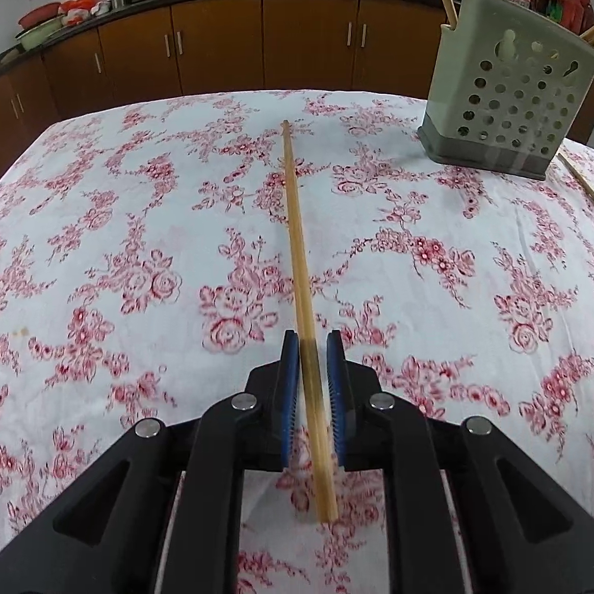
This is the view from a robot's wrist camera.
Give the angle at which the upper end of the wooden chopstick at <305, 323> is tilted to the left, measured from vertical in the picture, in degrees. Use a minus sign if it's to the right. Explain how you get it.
Ends: upper <285, 120>; lower <329, 522>
Result: 6
